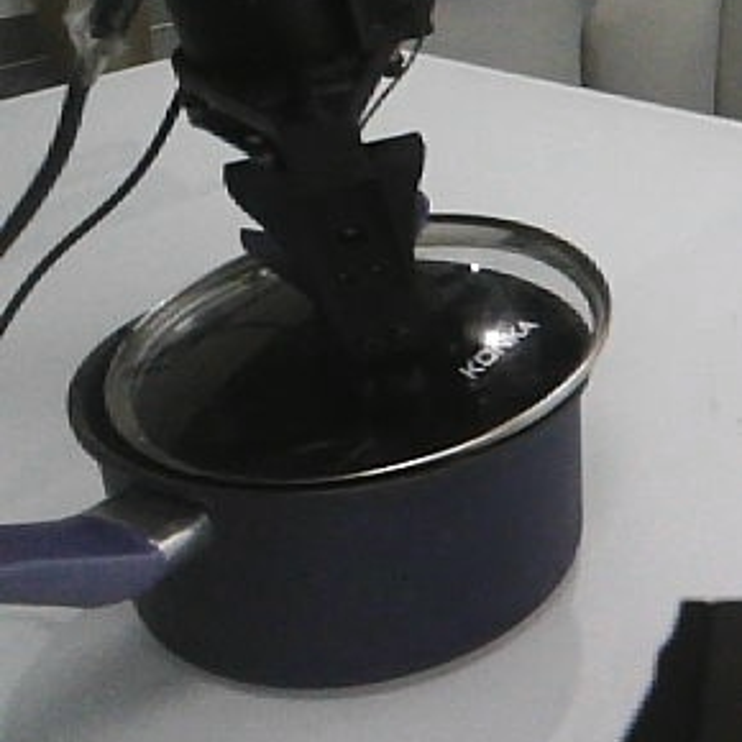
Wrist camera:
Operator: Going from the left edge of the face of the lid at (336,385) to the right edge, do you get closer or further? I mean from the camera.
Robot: Closer.
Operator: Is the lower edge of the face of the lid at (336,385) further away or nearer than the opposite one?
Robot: Nearer.
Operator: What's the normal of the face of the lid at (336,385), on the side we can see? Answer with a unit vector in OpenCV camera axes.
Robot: x=-0.14, y=-0.87, z=-0.47
